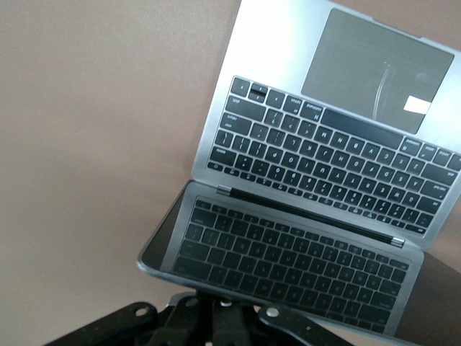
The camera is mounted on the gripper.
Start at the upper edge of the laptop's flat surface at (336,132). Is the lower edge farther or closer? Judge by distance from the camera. Farther.
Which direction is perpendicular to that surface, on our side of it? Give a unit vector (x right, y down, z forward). (0.01, 0.26, -0.96)
